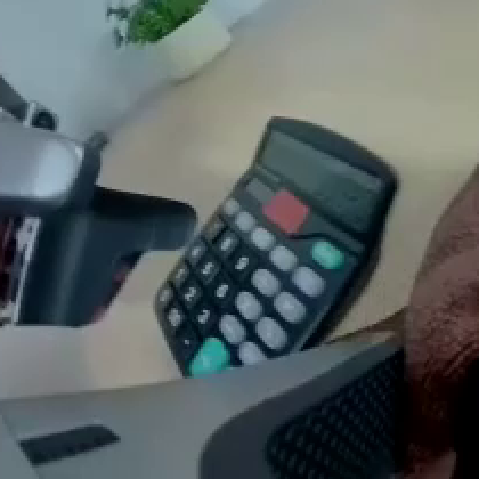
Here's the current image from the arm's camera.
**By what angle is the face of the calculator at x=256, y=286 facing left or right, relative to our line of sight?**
41 deg left

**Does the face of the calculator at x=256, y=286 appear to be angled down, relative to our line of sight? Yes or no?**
no

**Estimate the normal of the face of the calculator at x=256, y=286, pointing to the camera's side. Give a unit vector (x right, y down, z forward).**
x=-0.65, y=-0.38, z=-0.66

